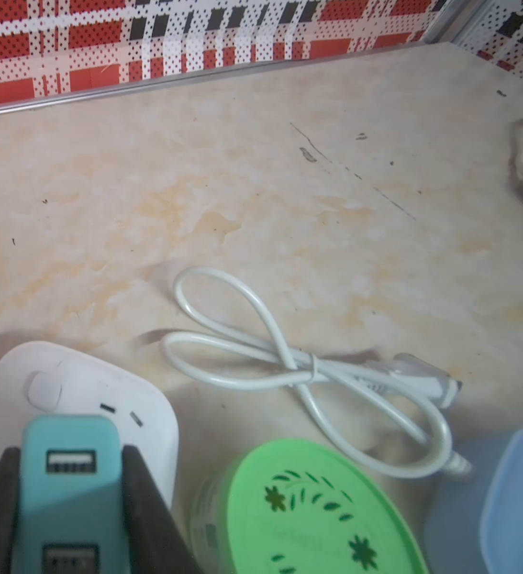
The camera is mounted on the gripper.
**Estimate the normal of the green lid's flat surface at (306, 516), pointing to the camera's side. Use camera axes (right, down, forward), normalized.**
x=0.47, y=-0.53, z=-0.71

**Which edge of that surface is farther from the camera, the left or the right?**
The right edge

